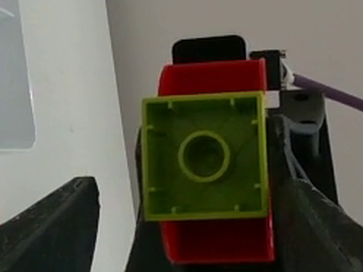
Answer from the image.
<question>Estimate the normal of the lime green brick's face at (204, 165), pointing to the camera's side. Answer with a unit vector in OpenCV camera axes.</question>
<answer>x=-0.20, y=-0.06, z=-0.98</answer>
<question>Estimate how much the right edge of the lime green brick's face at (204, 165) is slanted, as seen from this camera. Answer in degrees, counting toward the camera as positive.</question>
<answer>9</answer>
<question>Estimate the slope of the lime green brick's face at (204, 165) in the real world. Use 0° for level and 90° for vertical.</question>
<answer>90°.</answer>
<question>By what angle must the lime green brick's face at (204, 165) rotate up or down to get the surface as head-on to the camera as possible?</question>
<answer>0°.</answer>
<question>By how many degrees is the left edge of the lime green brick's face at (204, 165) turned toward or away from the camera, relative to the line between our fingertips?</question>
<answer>8° away from the camera.</answer>
